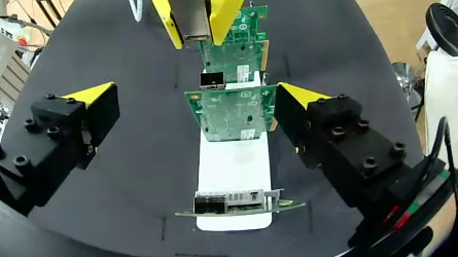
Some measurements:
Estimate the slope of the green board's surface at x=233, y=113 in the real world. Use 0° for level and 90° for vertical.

89°

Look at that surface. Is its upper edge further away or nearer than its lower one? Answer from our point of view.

nearer

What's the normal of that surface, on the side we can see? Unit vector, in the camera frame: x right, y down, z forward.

[0.05, 0.95, -0.32]

